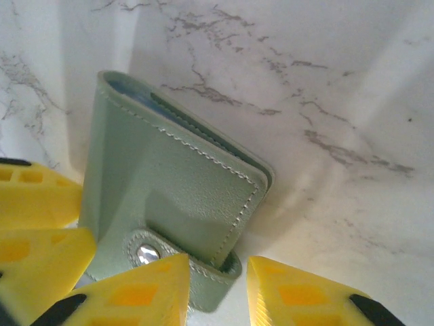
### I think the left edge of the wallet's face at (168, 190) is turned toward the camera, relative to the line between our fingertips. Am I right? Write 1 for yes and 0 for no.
0

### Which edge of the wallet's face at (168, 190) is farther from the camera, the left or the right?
left

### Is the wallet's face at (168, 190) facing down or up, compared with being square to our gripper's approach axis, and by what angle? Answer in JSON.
{"direction": "up", "degrees": 5}

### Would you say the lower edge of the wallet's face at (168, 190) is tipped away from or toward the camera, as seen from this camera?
away

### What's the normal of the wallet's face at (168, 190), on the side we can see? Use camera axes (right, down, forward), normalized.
[-0.39, 0.30, -0.87]

